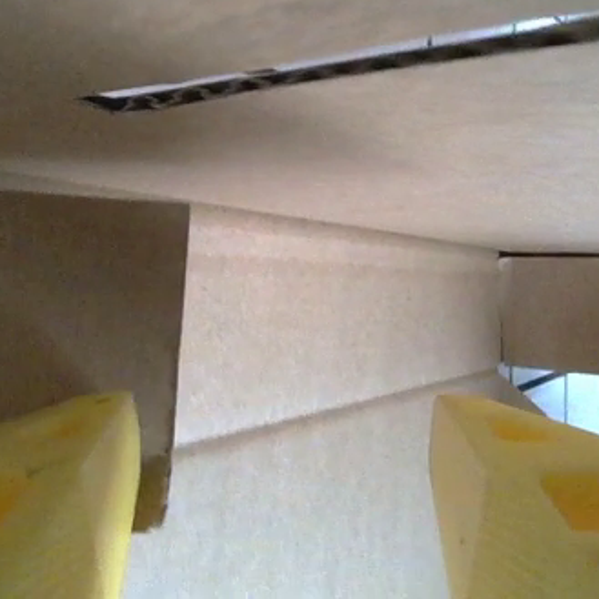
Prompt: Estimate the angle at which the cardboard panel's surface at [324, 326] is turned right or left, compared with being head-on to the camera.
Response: right by 59 degrees

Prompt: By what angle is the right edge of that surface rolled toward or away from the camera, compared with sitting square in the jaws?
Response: away by 55 degrees

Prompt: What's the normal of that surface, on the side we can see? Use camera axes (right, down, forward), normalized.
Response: [0.83, 0.08, -0.55]

